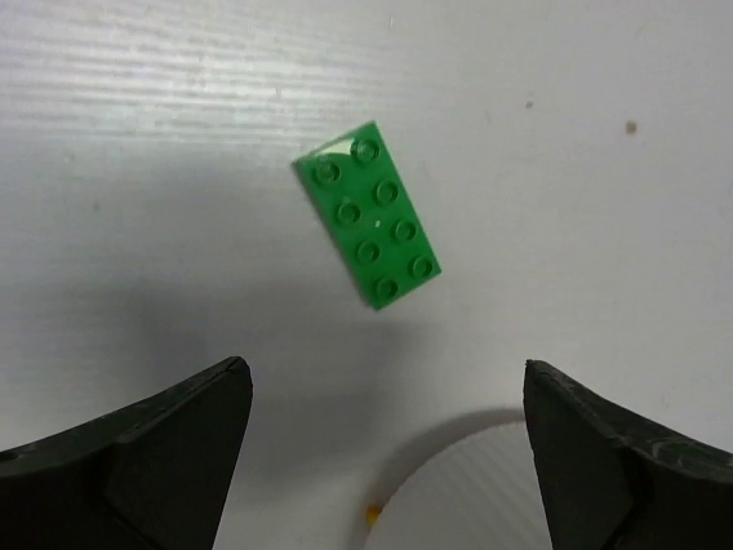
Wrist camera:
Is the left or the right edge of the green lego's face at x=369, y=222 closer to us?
the left edge

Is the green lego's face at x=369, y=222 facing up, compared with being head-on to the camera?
no

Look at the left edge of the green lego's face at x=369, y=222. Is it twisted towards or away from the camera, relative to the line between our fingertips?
towards the camera

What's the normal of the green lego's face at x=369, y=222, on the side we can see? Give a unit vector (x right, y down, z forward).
[0.23, 0.27, -0.94]

